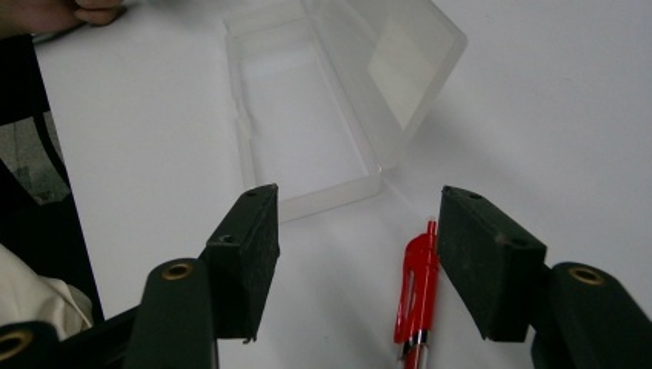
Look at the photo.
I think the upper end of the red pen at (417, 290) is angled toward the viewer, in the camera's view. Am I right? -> no
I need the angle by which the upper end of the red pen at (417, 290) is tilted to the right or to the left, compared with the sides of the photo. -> right by 7 deg
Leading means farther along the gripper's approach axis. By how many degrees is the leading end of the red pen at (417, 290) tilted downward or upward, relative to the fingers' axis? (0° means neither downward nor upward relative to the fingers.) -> up by 41 deg
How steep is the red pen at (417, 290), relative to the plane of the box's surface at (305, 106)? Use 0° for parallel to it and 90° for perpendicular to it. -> 1 deg
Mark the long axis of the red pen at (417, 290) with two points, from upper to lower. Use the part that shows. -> (427, 220) and (407, 368)
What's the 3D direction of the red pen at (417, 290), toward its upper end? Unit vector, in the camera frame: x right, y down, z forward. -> x=0.26, y=-0.82, z=0.51
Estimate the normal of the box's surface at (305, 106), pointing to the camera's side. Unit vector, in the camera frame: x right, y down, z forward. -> x=-0.14, y=-0.57, z=-0.81
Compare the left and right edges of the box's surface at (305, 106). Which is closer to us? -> right
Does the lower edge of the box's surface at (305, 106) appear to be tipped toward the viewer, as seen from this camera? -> yes
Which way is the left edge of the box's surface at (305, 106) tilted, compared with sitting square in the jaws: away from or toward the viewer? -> away
